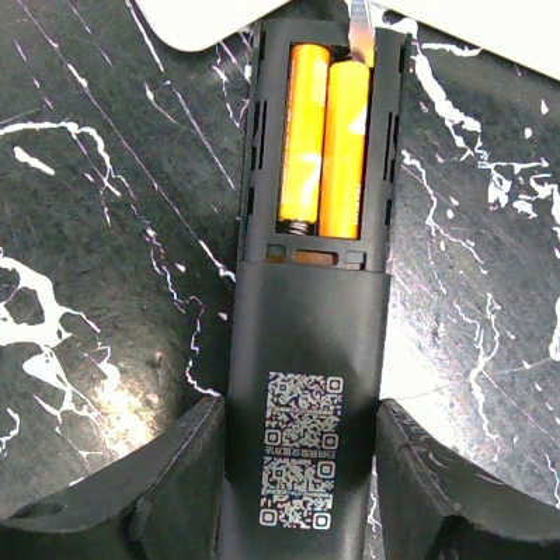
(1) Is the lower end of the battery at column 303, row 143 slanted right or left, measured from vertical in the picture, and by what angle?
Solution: 4 degrees left
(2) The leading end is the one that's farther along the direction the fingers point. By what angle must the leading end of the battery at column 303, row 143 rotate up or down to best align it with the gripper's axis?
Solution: turn it 43 degrees down
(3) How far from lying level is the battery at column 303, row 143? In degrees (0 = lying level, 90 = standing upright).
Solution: 4 degrees
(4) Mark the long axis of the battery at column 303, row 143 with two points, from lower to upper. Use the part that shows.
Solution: column 296, row 233 and column 310, row 44
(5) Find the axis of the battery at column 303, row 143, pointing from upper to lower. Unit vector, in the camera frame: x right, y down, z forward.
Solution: (-0.08, 1.00, -0.06)
